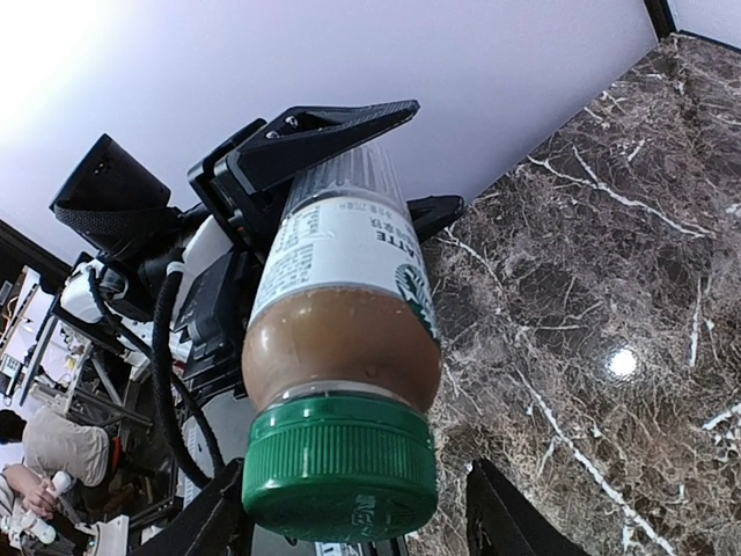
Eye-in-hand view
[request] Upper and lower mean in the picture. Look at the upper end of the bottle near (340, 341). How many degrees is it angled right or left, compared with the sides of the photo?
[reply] 2 degrees right
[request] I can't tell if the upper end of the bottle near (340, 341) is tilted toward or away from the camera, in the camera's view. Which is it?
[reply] away from the camera
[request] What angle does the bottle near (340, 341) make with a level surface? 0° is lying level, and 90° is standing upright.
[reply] 3 degrees
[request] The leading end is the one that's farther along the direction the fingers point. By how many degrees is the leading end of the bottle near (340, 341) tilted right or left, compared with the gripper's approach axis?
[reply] 0 degrees
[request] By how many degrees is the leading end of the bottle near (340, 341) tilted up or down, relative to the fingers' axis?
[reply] 19 degrees up
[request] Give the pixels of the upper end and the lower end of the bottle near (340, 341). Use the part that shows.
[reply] (347, 141) and (335, 541)
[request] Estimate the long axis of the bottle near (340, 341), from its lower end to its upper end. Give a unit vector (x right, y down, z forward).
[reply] [-0.03, -0.70, 0.71]
